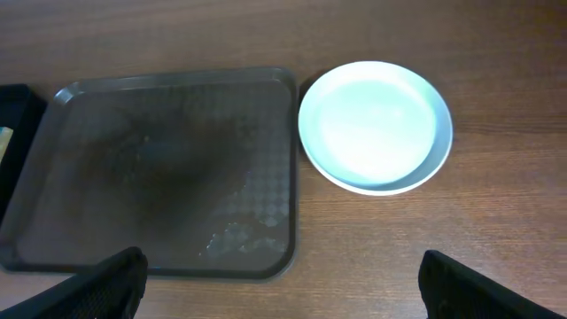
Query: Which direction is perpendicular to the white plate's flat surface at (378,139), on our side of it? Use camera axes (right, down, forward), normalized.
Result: [-0.13, -0.38, -0.92]
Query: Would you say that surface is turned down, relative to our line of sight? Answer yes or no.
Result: no
